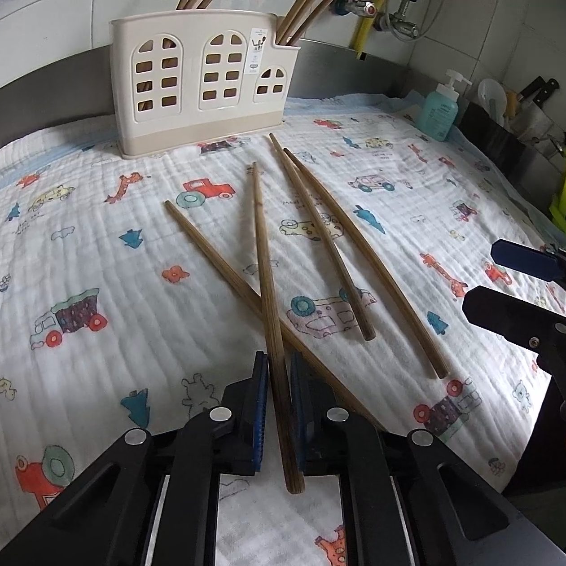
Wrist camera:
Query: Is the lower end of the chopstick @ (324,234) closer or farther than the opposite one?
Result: Closer.
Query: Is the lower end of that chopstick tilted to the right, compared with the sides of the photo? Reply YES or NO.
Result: YES
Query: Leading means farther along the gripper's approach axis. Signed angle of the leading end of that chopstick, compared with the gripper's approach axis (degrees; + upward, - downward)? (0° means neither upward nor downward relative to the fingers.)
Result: 43
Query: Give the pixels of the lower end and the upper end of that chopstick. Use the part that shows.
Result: (372,339) and (270,133)
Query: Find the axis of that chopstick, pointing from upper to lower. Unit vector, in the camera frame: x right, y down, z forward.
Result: (0.26, 0.81, -0.52)
